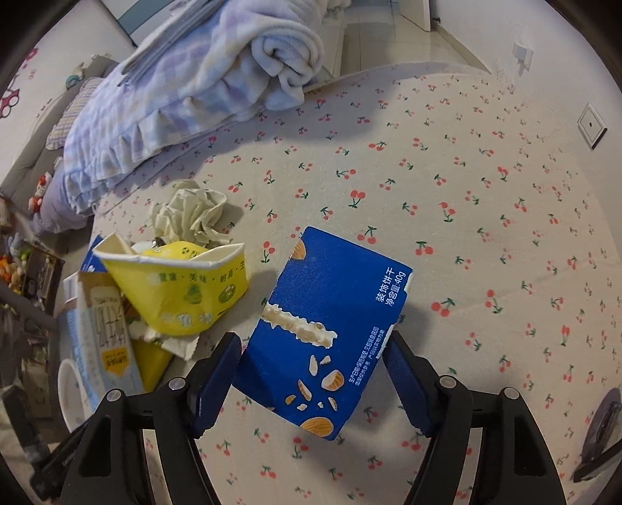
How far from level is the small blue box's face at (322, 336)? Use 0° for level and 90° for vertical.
6 degrees
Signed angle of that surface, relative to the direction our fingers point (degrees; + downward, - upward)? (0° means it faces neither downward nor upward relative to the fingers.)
-28
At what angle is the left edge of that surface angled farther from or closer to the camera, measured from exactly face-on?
7 degrees farther from the camera
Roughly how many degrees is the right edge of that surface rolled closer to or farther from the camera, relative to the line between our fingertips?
9 degrees closer to the camera
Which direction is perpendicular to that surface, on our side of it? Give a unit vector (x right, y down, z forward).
x=-0.17, y=-0.31, z=-0.94
